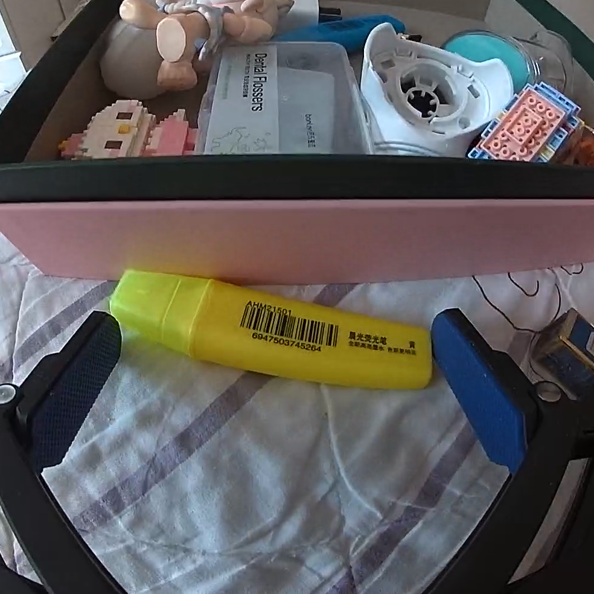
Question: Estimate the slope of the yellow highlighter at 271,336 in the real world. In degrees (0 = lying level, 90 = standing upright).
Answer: 2°

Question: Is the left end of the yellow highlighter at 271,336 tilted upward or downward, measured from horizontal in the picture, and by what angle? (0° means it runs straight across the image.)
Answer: 14° upward

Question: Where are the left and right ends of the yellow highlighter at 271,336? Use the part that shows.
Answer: 113,289 and 432,366

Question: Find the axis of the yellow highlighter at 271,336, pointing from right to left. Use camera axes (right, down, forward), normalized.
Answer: (-0.97, -0.23, -0.02)

